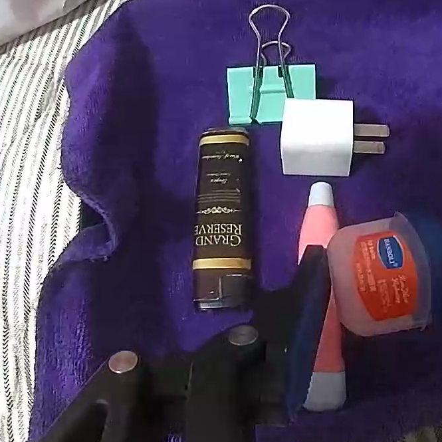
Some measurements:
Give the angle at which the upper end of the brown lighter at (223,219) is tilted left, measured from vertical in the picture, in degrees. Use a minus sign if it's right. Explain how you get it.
Ends: upper (227,128); lower (225,311)
Result: -1

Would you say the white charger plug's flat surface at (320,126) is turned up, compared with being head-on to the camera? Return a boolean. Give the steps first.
Normal (right, down, forward): x=-0.21, y=-0.36, z=-0.91
Result: true

